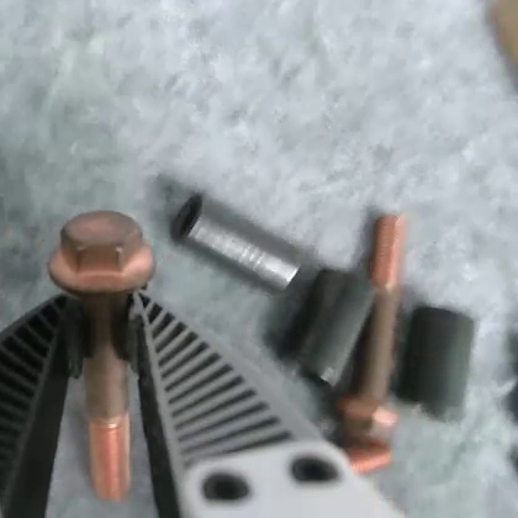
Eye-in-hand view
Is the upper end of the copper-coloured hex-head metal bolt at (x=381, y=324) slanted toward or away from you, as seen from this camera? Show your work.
Ends: upper (x=396, y=214); lower (x=365, y=438)
Axis, lower to upper (right, down, forward): (0.22, -0.86, 0.47)
Result: Away from me.
